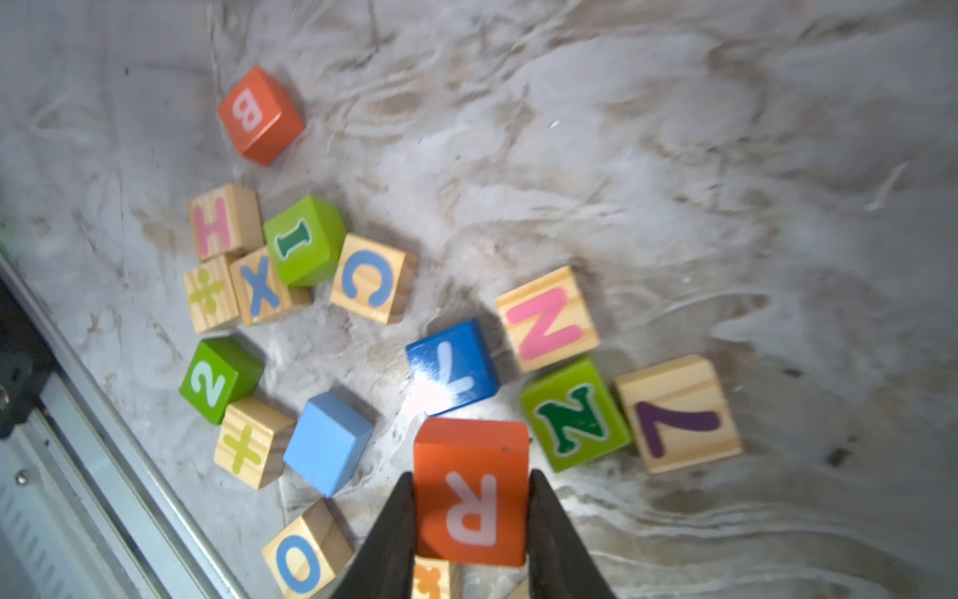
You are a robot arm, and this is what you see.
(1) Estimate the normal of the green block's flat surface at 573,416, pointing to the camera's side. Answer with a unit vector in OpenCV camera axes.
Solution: (-0.25, -0.02, -0.97)
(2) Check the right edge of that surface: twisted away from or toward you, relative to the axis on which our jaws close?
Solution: Toward me
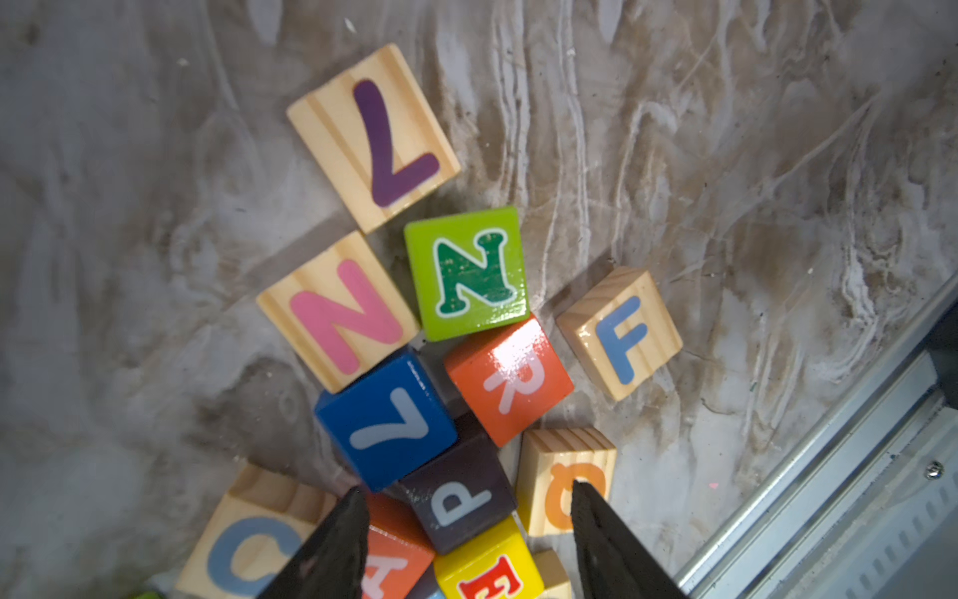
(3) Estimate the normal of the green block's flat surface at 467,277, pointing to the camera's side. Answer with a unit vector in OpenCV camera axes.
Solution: (0.24, 0.19, -0.95)
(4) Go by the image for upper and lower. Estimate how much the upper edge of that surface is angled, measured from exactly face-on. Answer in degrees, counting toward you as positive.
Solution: 8
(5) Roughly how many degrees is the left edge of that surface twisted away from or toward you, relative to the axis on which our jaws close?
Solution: 13° toward me
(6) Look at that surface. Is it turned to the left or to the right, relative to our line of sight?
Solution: To the right
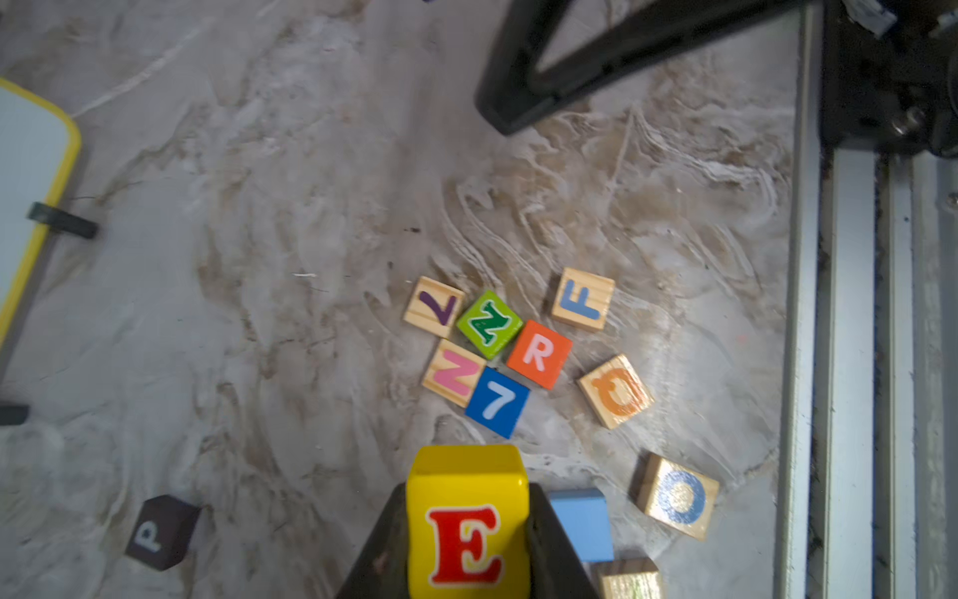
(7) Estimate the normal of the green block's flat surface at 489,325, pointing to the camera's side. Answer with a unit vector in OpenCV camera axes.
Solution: (-0.10, -0.24, -0.97)
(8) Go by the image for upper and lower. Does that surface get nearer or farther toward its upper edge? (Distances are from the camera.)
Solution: Farther
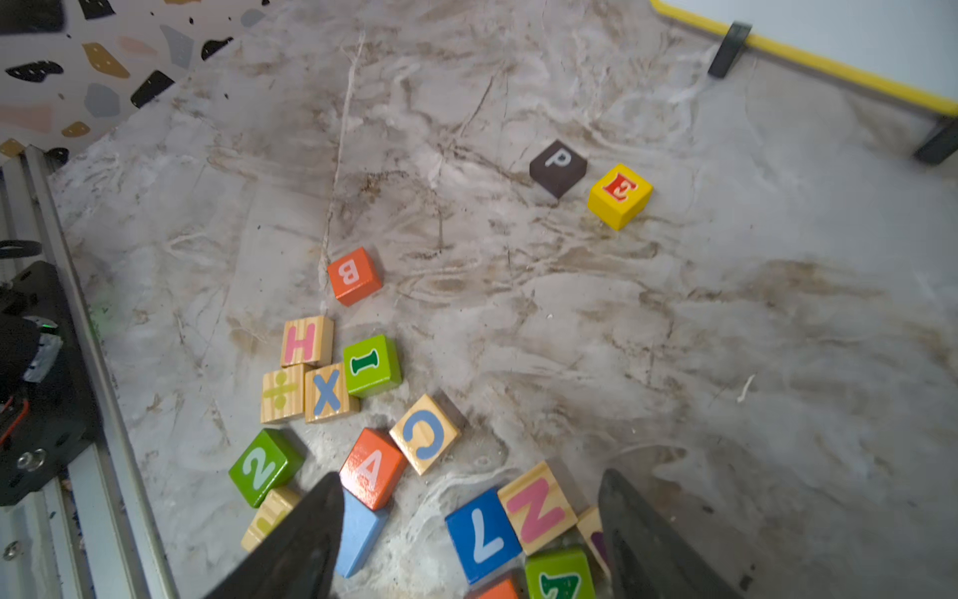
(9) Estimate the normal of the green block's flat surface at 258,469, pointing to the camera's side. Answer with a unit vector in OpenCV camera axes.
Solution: (-0.15, -0.39, -0.91)
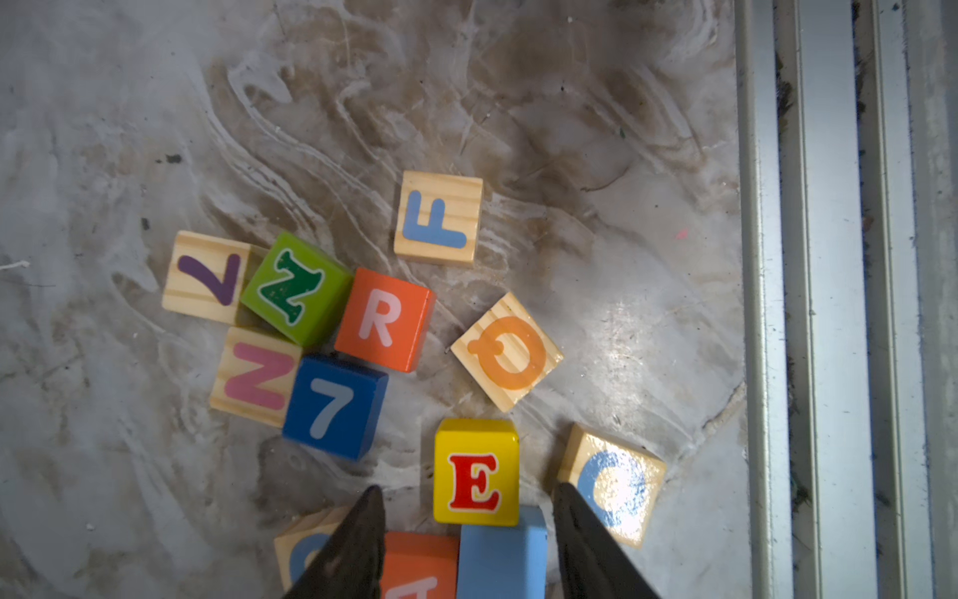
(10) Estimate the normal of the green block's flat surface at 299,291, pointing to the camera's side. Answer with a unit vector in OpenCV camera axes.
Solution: (-0.01, -0.08, -1.00)
